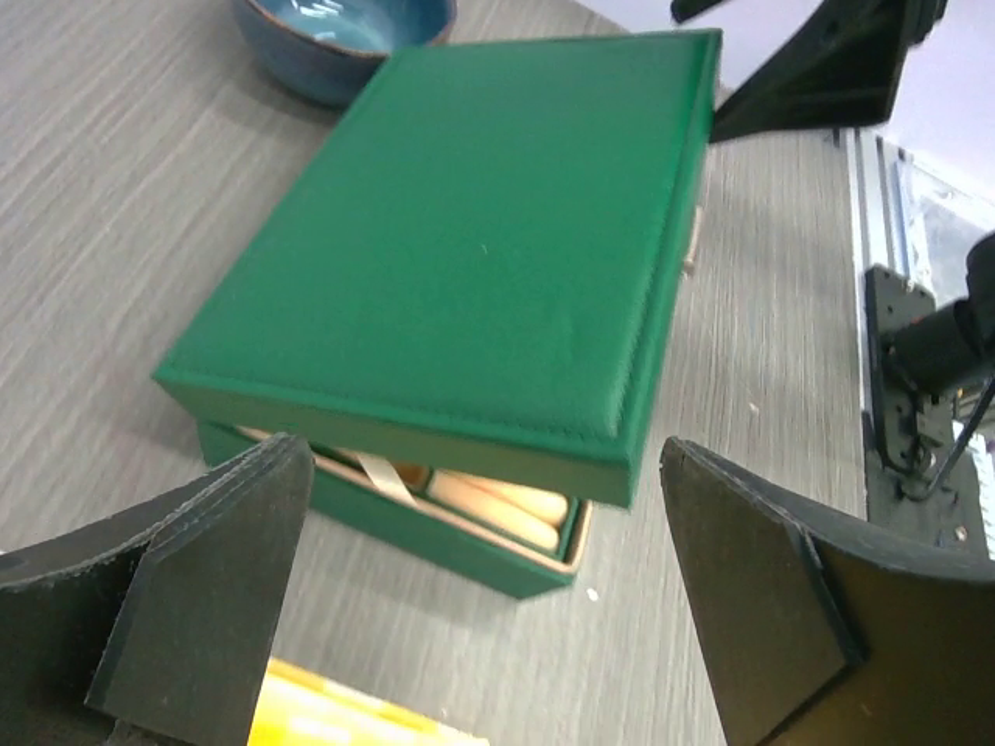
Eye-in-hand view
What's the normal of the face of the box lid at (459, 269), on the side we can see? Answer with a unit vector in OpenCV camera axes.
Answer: x=-0.19, y=-0.57, z=-0.80
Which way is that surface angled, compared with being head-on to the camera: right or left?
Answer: Left.
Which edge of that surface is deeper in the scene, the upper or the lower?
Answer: The upper edge.
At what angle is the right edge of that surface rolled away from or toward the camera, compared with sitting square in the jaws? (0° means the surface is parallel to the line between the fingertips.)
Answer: Toward the camera by 12°.
